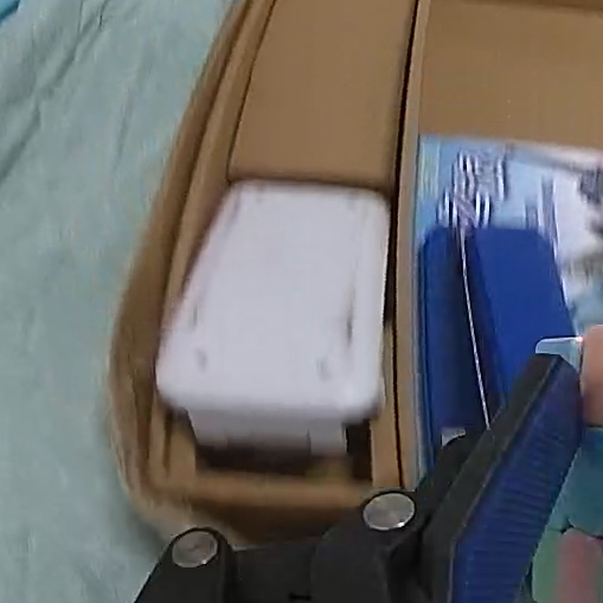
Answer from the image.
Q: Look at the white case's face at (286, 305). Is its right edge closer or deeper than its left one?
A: Closer
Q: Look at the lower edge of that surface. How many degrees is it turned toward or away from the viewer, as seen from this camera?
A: Toward the viewer by 52 degrees
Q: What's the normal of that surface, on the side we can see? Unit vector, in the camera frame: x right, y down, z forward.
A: x=-0.08, y=-0.78, z=-0.62
